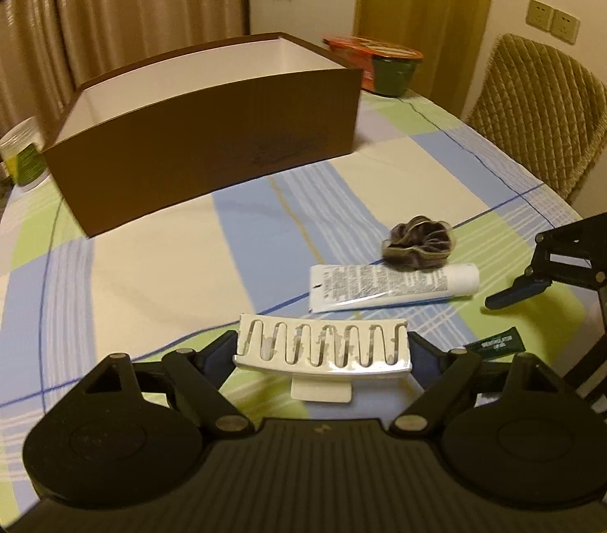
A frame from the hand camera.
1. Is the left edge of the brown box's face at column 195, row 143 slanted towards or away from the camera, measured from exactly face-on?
towards the camera
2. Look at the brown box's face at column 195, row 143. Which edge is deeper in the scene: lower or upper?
the lower edge
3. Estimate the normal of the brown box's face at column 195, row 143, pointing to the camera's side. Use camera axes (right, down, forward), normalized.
(0.43, 0.73, -0.53)
